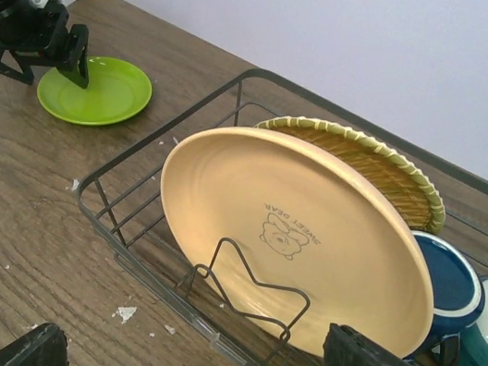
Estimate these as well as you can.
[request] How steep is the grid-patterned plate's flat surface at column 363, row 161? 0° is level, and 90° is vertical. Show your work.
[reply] Normal (right, down, forward): x=-0.48, y=0.81, z=-0.34
Up: x=0.21, y=-0.66, z=-0.72
Result: 67°
